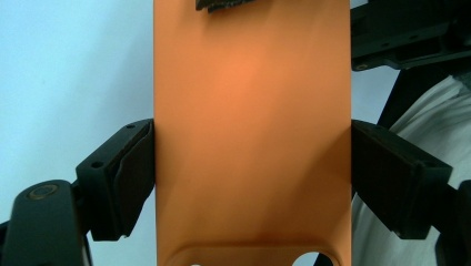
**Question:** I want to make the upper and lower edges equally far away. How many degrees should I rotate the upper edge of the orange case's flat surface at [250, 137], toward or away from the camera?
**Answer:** turn it away from the camera by 2 deg

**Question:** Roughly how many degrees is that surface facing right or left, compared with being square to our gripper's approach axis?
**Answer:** right by 2 deg

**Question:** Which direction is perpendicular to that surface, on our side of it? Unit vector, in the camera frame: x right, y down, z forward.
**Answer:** [0.04, 0.02, -1.00]

